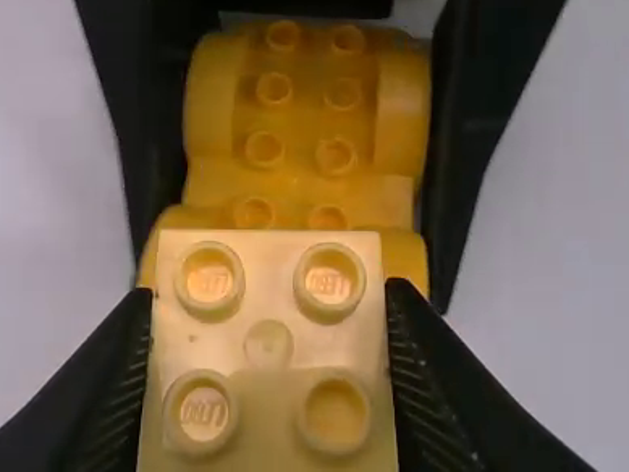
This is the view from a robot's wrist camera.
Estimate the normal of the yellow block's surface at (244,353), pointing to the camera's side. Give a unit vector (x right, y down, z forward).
x=0.00, y=-0.29, z=-0.96

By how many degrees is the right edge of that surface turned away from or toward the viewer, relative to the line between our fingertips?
Toward by 3°

